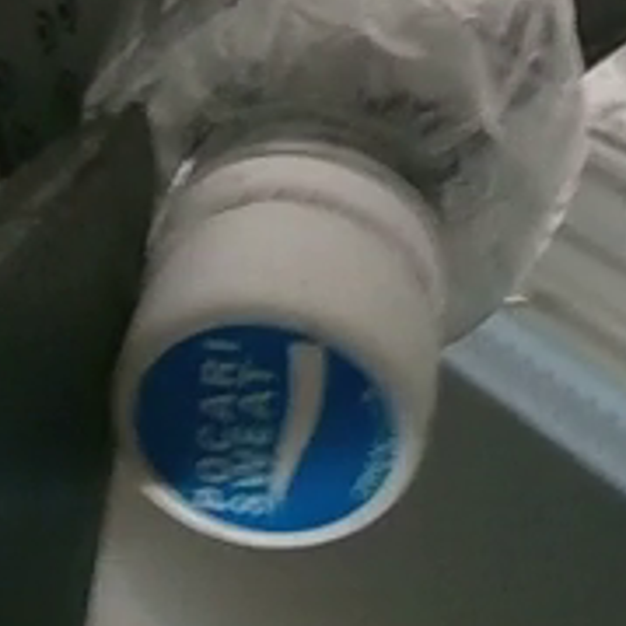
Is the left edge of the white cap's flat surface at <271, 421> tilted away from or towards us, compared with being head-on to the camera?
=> away
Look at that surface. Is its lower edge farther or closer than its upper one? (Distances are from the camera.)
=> farther
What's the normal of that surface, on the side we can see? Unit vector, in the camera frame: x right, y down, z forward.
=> (-0.09, 0.56, -0.82)
